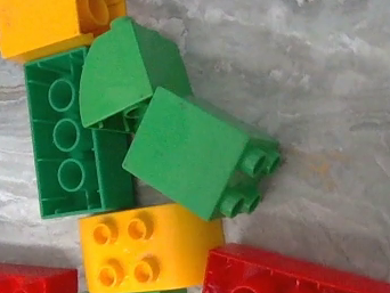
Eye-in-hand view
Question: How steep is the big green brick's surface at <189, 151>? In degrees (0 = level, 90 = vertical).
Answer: 1 degree

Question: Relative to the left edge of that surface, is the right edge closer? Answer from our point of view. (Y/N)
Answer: Y

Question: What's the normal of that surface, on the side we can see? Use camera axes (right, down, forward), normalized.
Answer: x=-0.46, y=-0.06, z=-0.88

